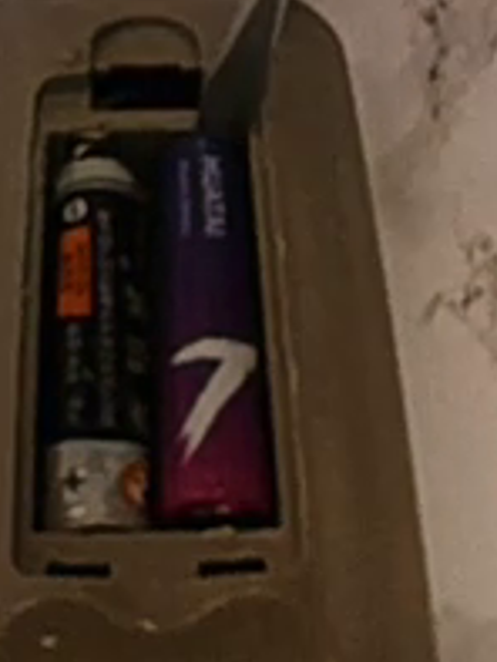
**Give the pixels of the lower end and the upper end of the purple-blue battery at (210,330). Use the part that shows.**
(218,524) and (202,135)

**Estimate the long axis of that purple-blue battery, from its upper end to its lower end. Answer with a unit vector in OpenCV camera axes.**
(0.06, 0.86, -0.50)

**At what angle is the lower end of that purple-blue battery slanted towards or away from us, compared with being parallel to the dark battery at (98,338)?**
0°.

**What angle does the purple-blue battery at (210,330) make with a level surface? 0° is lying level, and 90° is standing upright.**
3°.

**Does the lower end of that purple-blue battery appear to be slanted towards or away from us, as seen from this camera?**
Towards.

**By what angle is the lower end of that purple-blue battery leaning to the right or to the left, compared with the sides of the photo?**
Right by 2°.

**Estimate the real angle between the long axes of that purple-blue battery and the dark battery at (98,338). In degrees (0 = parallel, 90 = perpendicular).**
1°.

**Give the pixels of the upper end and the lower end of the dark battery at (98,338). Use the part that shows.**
(100,146) and (98,530)

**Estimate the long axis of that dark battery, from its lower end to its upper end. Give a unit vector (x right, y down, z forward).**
(-0.07, -0.87, 0.50)

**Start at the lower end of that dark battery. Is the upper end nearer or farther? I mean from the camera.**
Farther.

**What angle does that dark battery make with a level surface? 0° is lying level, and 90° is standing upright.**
3°.

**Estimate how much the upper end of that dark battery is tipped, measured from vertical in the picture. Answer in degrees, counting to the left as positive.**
0

